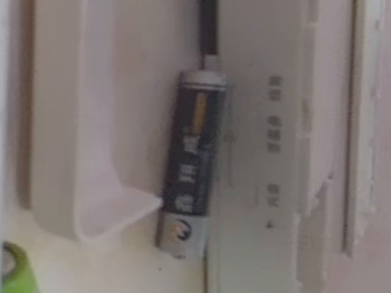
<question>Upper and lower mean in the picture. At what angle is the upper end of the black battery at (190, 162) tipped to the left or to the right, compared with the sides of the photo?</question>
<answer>7 degrees right.</answer>
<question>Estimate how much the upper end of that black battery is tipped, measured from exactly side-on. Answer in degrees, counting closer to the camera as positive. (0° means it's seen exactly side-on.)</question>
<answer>4</answer>
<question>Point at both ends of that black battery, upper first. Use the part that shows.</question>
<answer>(202, 66) and (178, 257)</answer>
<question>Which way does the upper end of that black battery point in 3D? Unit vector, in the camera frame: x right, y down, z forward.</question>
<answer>[0.12, -0.99, -0.04]</answer>
